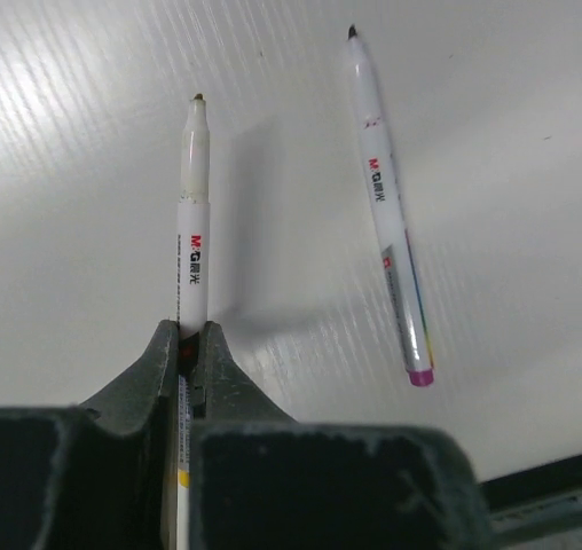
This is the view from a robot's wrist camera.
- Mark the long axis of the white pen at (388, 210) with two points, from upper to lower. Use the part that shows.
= (350, 27) and (422, 386)
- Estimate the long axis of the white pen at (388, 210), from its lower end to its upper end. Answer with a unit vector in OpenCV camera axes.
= [-0.23, -0.95, -0.23]
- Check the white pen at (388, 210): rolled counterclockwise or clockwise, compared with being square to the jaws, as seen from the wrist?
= counterclockwise
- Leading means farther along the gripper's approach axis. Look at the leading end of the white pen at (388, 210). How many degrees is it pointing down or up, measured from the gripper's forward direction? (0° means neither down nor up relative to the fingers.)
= 52° up
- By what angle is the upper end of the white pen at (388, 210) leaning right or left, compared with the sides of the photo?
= 11° left
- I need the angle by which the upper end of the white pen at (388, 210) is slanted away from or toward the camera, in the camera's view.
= 9° toward the camera
